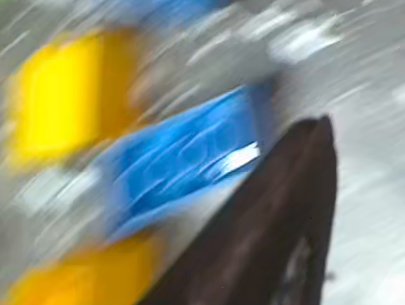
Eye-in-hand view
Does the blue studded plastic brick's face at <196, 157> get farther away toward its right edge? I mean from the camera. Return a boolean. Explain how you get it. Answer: Normal (right, down, forward): [-0.58, 0.14, -0.80]
Result: false
